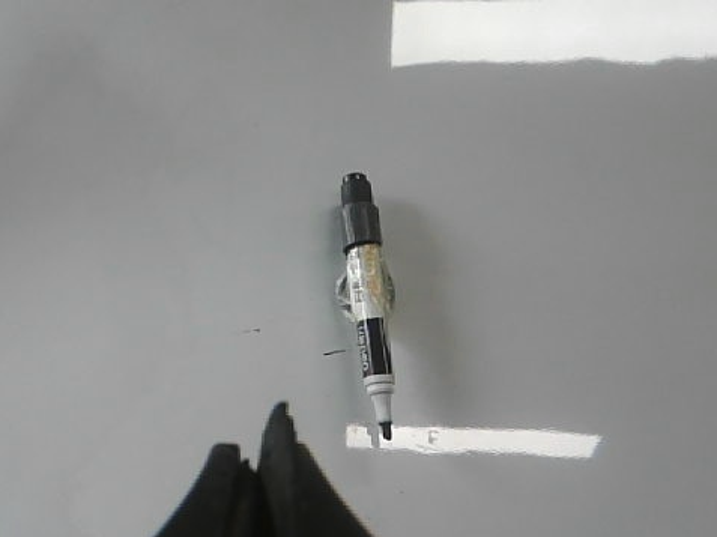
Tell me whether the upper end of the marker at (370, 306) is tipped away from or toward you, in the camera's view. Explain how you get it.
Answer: Ends: upper (356, 172); lower (385, 438)
Axis, lower to upper (right, down, forward): (-0.10, -0.94, 0.32)
Result: Away from me
